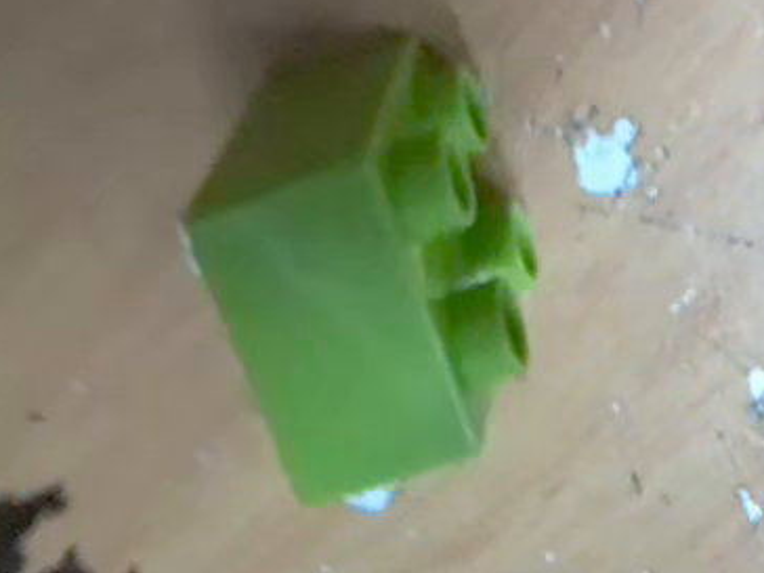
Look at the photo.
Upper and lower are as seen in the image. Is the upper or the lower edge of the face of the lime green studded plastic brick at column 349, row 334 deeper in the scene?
lower

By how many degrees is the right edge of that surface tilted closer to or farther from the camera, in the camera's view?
18 degrees closer

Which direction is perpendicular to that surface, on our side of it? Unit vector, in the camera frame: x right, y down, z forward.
[-0.24, 0.48, -0.84]

